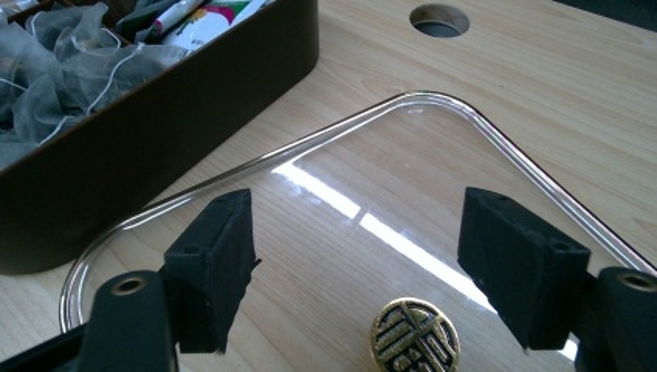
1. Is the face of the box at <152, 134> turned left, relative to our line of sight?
no
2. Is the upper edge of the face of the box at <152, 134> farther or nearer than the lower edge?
nearer
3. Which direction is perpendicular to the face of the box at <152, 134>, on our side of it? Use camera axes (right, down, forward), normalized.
[0.78, 0.53, -0.34]
